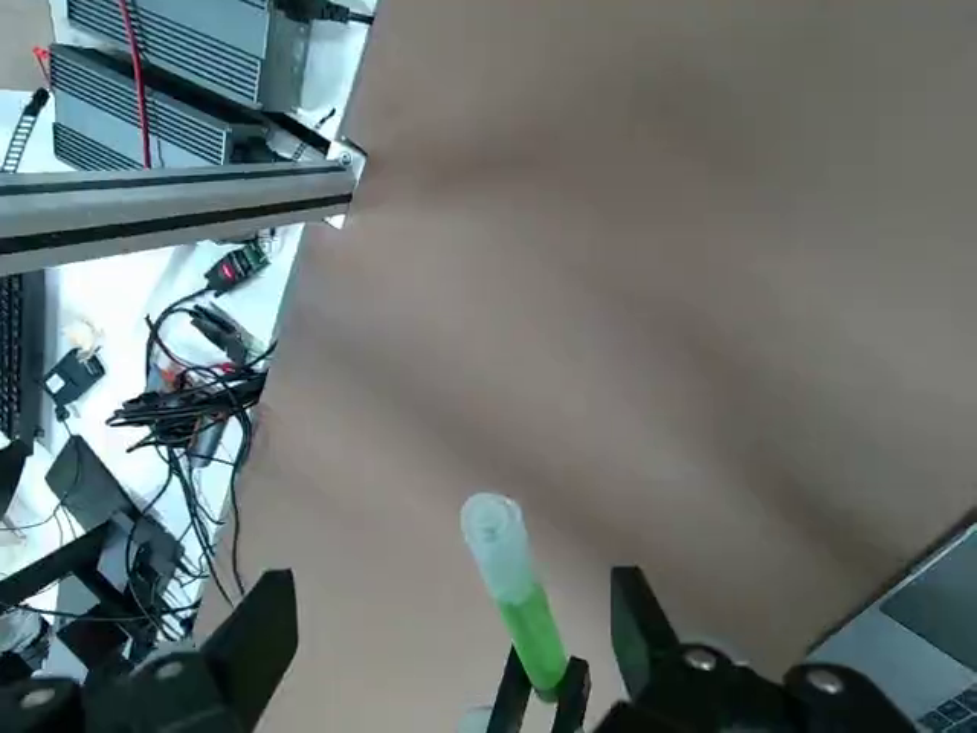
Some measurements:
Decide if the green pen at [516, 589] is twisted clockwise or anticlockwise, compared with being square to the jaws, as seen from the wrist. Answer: Anticlockwise.
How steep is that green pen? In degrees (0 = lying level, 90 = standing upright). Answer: 15 degrees.
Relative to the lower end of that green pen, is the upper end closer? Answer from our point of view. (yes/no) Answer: Yes.
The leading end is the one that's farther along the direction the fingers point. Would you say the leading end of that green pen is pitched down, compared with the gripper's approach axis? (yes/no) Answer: Yes.
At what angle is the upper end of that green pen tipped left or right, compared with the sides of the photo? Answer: Left by 21 degrees.
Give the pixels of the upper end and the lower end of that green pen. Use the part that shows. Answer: [479, 493] and [558, 697]
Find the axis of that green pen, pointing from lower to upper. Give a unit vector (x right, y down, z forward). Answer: [-0.27, -0.83, -0.49]
